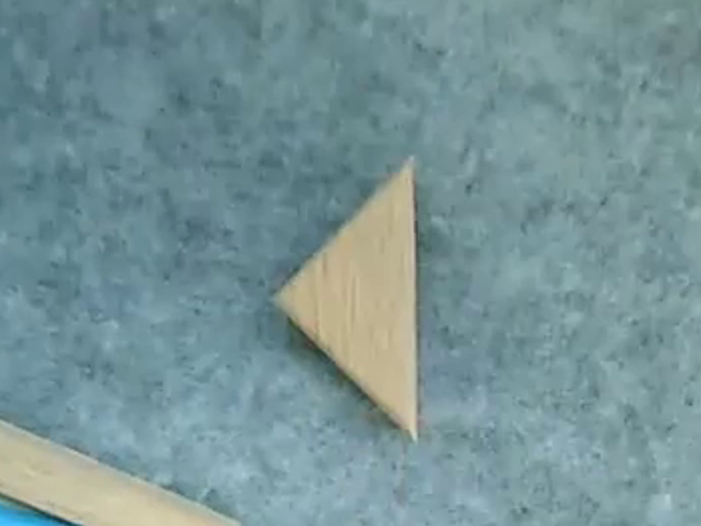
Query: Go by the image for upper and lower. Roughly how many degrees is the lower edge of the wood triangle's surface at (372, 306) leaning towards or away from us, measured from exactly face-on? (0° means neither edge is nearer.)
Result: 2 degrees towards
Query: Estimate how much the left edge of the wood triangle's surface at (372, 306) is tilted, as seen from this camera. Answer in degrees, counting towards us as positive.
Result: -2
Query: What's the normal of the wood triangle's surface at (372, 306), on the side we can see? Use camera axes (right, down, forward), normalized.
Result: (-0.06, -0.08, -1.00)
